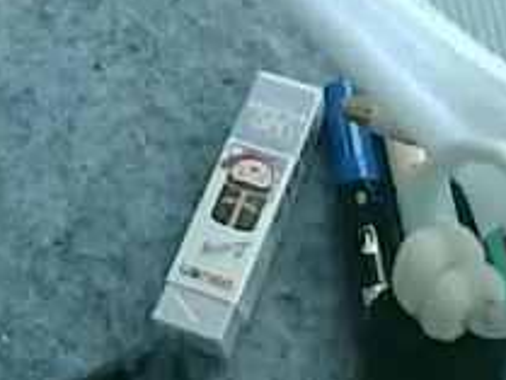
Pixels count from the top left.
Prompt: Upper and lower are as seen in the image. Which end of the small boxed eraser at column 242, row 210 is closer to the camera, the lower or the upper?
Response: lower

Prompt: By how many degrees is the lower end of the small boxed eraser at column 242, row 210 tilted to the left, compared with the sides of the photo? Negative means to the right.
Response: 22

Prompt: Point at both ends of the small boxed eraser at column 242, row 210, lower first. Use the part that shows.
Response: column 187, row 344 and column 296, row 79

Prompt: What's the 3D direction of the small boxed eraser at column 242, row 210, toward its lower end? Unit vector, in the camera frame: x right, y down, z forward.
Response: [-0.36, 0.88, -0.32]

